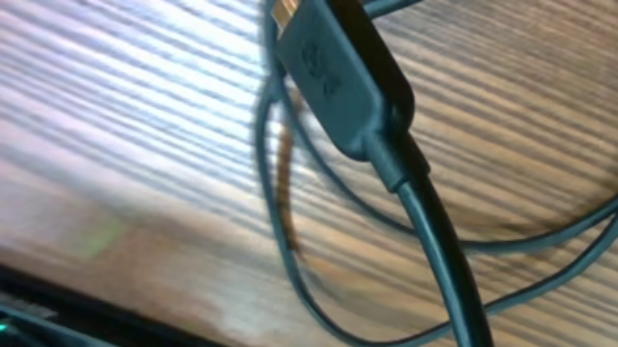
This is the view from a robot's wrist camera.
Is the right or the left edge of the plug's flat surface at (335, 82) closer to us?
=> Right.
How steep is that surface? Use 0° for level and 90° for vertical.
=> 32°.
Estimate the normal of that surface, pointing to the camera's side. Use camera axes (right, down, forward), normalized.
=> (-0.84, 0.16, -0.52)
